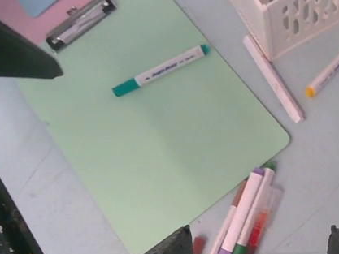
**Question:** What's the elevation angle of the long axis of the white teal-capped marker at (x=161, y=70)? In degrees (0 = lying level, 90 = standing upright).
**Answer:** 1 degree

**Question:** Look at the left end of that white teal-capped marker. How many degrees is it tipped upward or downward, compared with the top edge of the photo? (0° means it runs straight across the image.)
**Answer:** down by 26 degrees

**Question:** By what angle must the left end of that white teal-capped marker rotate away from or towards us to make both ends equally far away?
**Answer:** turn it towards us by 8 degrees

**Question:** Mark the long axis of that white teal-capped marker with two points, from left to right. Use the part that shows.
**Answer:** (x=114, y=93) and (x=207, y=47)

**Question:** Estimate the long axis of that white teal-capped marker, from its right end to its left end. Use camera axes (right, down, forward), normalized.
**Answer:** [-0.88, 0.44, 0.19]

